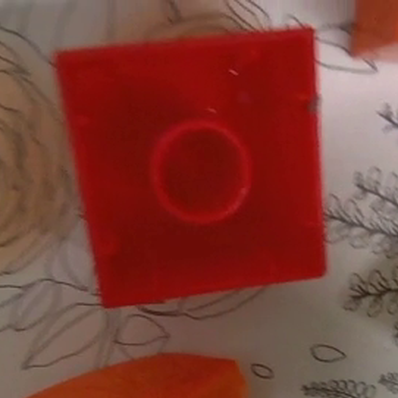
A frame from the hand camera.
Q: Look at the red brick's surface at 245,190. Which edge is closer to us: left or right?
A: Left.
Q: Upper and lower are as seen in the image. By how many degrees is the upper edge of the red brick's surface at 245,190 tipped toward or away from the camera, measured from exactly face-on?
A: 5° toward.
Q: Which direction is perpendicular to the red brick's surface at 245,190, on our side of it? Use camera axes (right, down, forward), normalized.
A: [0.09, 0.10, -0.99]
